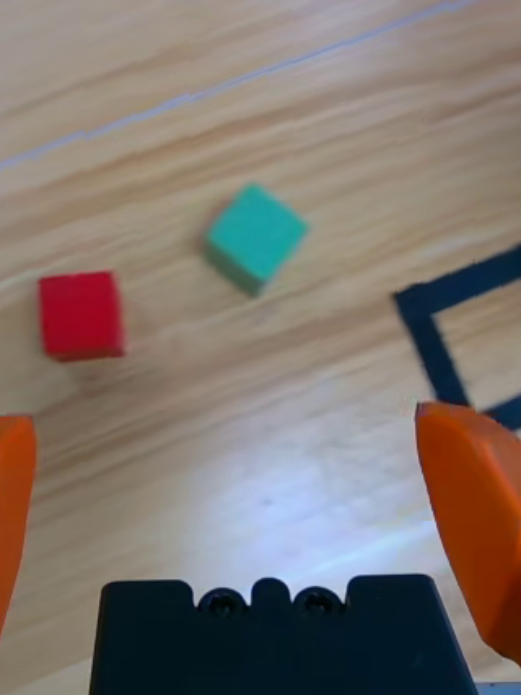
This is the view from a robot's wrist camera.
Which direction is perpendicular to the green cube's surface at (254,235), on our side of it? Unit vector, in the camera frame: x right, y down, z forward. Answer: x=0.14, y=-0.17, z=-0.97
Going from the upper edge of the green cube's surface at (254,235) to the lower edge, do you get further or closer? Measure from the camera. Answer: closer
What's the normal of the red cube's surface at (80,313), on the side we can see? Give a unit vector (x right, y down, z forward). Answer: x=0.13, y=-0.15, z=-0.98
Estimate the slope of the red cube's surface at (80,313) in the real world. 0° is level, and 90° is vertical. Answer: 1°
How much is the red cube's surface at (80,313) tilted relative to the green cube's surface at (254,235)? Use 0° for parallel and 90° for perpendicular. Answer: 1°
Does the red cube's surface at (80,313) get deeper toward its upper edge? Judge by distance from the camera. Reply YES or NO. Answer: YES
